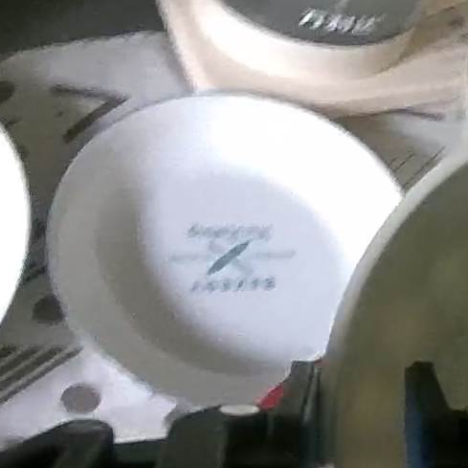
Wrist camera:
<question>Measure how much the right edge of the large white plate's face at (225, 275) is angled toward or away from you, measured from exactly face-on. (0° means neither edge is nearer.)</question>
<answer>Away from me by 10 degrees.</answer>
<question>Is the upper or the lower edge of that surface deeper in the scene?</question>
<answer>The upper edge.</answer>
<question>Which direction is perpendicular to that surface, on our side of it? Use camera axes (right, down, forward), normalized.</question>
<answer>[0.16, -0.54, -0.83]</answer>
